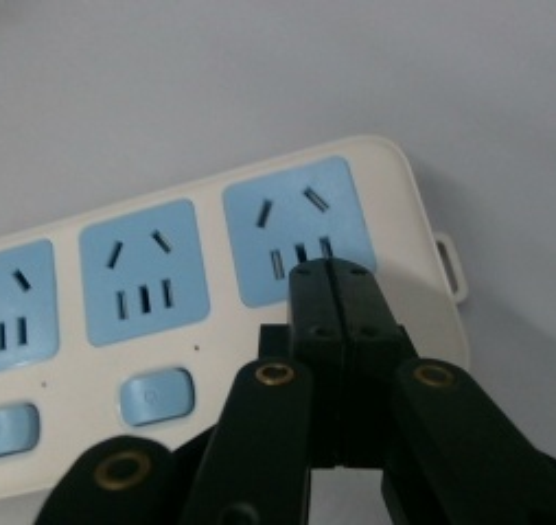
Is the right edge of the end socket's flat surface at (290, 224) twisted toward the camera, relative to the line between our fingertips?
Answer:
Yes.
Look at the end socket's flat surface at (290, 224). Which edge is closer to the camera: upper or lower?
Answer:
Lower.
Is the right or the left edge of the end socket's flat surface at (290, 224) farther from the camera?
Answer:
Left.
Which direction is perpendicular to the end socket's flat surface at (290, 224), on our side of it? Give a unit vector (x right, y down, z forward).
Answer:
x=-0.18, y=-0.27, z=-0.95
